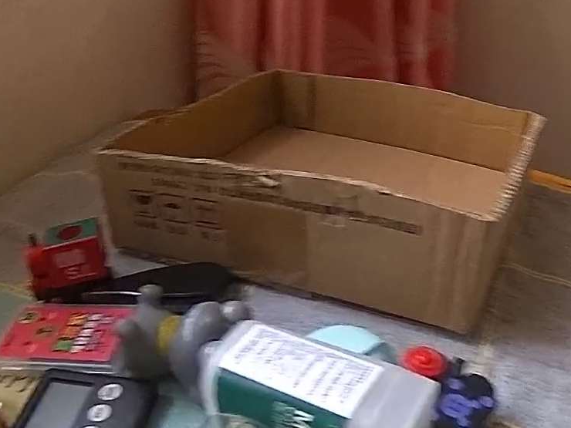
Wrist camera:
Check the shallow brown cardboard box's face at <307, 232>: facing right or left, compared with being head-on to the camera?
left
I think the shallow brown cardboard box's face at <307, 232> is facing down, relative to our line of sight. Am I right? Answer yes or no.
yes
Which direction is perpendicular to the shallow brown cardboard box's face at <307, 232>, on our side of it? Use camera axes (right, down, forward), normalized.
[-0.43, 0.42, -0.79]
